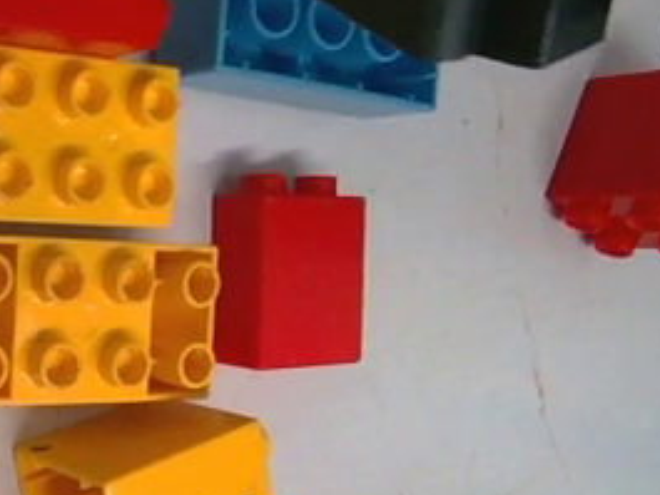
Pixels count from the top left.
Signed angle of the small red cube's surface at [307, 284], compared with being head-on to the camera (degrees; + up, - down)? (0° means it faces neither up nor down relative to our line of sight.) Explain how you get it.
Normal (right, down, forward): (0.74, 0.02, -0.67)
Result: -4
